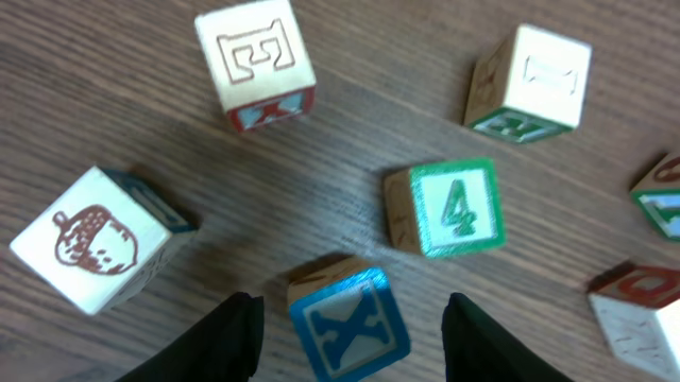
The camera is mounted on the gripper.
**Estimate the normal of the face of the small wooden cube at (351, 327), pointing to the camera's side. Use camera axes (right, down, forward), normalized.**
(0.11, -0.09, -0.99)

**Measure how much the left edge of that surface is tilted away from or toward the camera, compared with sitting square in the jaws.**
6° toward the camera

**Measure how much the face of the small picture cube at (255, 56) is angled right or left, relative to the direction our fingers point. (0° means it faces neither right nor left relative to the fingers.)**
8° right

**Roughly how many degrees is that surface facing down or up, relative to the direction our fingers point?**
28° up

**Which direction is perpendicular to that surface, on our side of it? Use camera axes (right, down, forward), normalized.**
(0.12, -0.04, -0.99)

